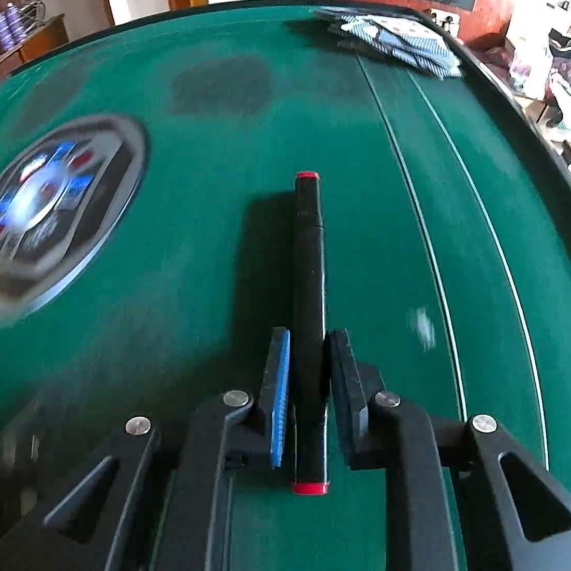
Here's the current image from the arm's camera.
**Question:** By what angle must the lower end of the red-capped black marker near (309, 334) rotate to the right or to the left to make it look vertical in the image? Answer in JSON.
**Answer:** {"turn": "left", "degrees": 1}

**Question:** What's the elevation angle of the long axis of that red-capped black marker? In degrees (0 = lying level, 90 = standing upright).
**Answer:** 4 degrees

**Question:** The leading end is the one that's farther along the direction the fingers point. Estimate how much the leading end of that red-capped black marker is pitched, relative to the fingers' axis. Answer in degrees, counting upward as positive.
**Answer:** 40

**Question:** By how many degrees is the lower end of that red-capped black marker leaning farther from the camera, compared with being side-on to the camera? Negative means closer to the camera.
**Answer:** -28

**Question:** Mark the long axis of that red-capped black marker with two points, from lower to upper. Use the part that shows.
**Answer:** (312, 495) and (304, 171)

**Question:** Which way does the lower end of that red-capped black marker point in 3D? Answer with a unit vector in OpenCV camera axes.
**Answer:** x=-0.02, y=0.87, z=-0.50

